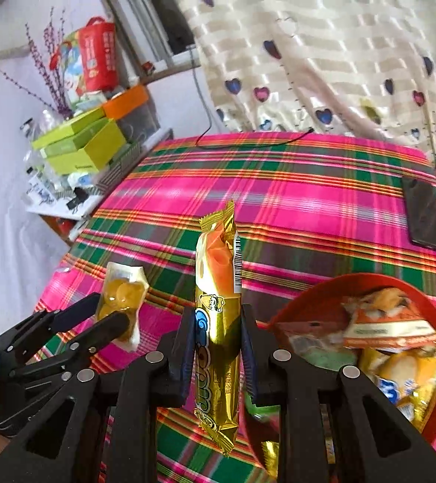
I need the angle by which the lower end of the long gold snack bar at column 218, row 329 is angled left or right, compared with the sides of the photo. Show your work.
Ends: lower column 216, row 455; upper column 219, row 201
Result: 0 deg.
